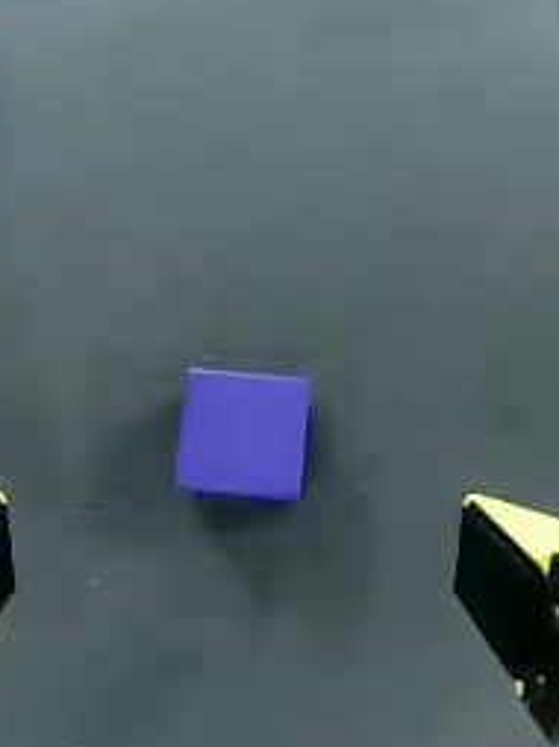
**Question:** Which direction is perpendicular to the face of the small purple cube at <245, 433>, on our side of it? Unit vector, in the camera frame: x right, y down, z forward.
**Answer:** [-0.01, -0.23, -0.97]

